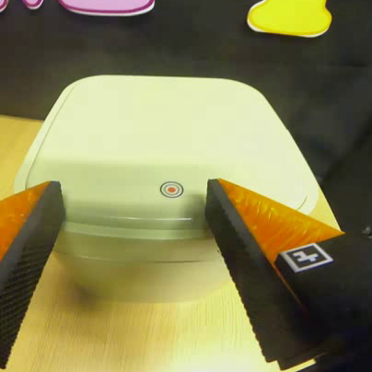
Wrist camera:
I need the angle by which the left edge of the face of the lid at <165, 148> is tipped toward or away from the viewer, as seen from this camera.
Toward the viewer by 5°.

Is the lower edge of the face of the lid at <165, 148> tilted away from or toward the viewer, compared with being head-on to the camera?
Toward the viewer.

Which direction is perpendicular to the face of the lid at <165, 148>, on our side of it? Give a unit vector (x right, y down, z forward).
x=0.11, y=-0.61, z=-0.78

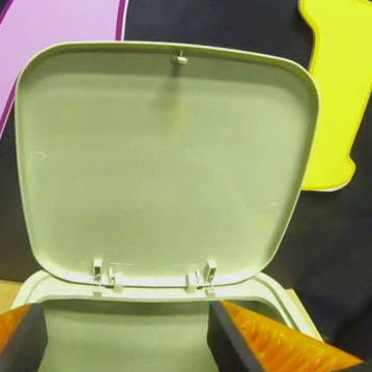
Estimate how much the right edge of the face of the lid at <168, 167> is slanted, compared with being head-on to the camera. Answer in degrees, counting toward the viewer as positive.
-8

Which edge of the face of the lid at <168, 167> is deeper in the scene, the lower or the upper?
The lower edge.

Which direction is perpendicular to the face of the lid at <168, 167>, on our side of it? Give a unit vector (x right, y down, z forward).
x=0.18, y=0.41, z=-0.89

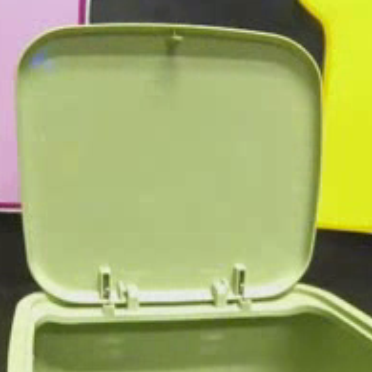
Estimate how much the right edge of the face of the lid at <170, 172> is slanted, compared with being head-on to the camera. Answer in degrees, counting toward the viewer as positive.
-14

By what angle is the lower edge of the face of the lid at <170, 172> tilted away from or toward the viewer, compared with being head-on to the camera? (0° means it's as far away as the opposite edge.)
Away from the viewer by 4°.

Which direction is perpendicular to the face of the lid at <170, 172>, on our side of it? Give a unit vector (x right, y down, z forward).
x=0.26, y=0.10, z=-0.96

